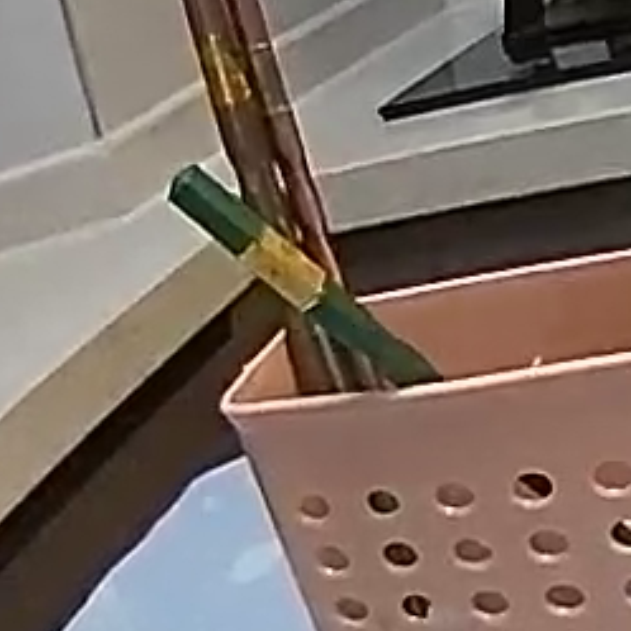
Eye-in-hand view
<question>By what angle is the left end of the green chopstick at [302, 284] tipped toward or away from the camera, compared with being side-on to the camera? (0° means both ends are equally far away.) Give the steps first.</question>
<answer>Ends: left [174, 174]; right [433, 392]
Axis, right to left (right, down, forward): x=-0.74, y=-0.60, z=-0.30
Result: 16 degrees toward.</answer>
